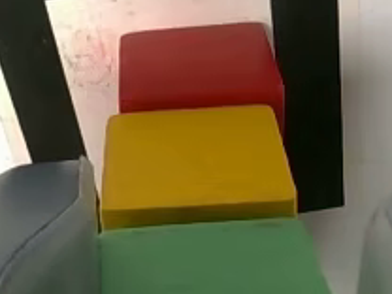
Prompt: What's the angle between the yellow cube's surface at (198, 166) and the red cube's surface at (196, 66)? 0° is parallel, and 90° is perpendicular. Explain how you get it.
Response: Normal (right, down, forward): [-0.02, -0.86, -0.51]
Other normal: [-0.03, -0.84, -0.55]
Result: 2 degrees

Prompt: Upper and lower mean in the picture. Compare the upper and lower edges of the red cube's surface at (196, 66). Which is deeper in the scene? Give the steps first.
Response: Normal (right, down, forward): [-0.03, -0.84, -0.55]
Result: upper

